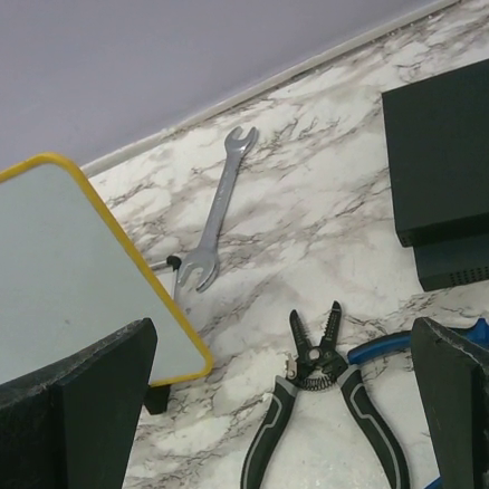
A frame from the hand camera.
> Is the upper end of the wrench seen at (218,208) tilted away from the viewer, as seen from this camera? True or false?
True.
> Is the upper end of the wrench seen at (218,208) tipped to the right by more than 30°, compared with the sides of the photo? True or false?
False.
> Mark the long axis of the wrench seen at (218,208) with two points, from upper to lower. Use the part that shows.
(244,124) and (194,290)
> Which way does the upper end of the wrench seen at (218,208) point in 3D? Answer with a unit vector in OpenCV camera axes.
(0.22, -0.85, 0.47)
